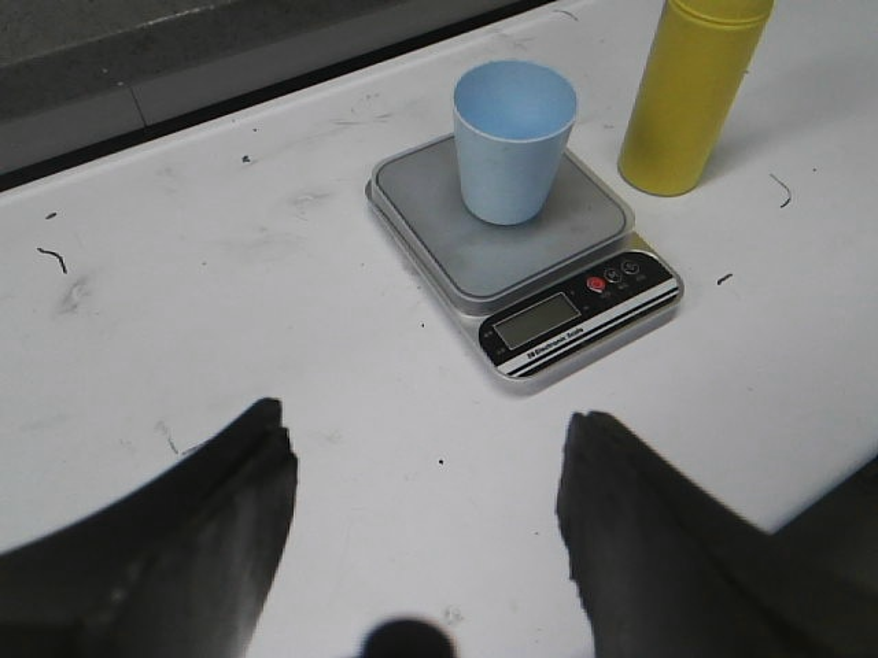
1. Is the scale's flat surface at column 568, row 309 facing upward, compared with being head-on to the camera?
yes
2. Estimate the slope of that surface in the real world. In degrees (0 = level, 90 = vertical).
6°
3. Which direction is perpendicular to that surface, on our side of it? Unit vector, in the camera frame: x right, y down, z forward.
[0.07, -0.49, -0.87]
